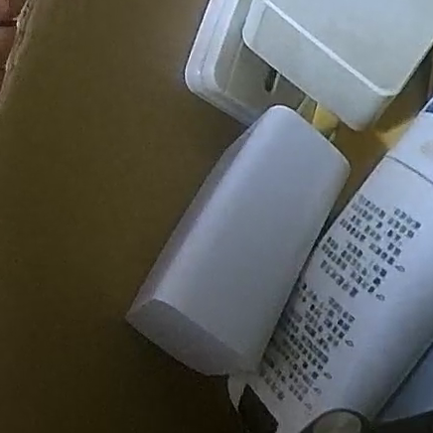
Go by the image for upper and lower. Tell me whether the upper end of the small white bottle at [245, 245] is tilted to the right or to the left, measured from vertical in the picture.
right

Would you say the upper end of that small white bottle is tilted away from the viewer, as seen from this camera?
yes

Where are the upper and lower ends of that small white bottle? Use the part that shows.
[315, 127] and [185, 366]

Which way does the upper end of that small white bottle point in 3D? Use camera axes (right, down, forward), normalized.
x=0.52, y=-0.77, z=0.36

